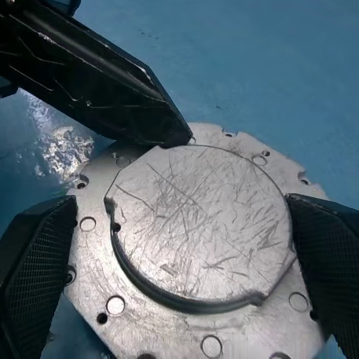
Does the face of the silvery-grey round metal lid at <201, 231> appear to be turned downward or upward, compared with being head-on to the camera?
up
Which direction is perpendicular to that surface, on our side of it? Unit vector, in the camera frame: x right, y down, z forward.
[0.06, -0.58, -0.81]
